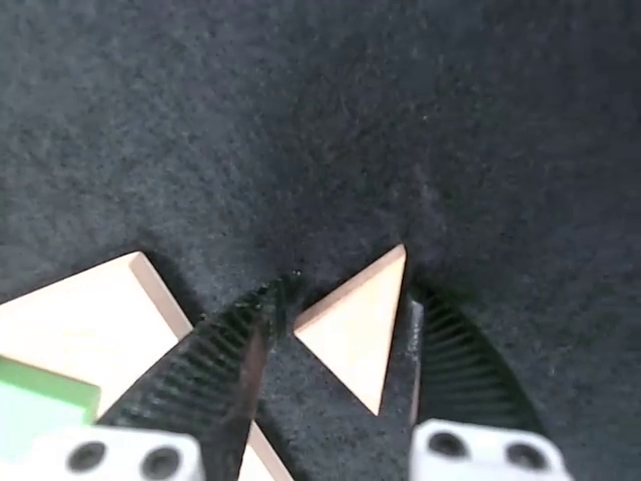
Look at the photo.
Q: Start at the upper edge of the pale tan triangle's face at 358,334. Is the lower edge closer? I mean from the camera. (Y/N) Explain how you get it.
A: Normal (right, down, forward): x=-0.04, y=0.45, z=-0.89
Result: N
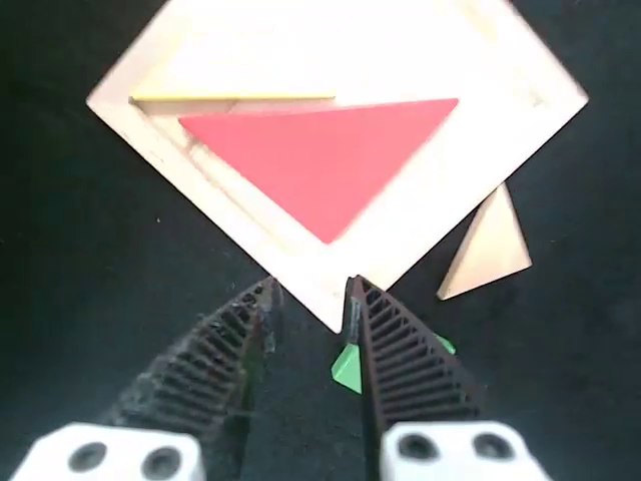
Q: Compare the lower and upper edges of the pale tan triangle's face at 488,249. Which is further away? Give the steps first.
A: Normal (right, down, forward): x=0.05, y=0.29, z=-0.96
Result: the lower edge
